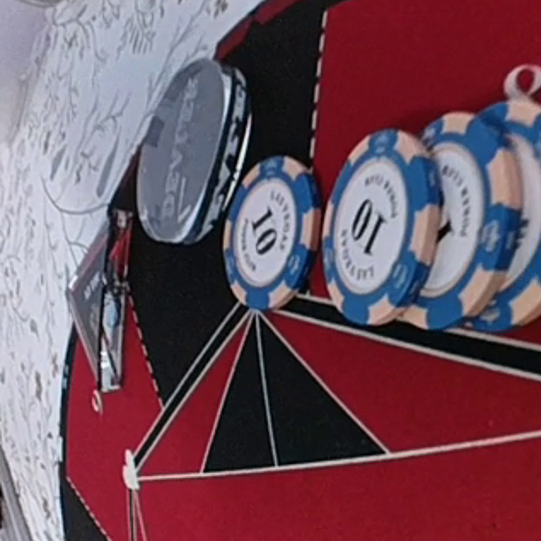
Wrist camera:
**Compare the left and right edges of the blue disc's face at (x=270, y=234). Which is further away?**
Left.

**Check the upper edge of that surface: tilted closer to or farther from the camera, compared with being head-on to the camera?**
Farther.

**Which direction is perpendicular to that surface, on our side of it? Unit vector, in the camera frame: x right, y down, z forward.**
[-0.80, -0.10, -0.59]

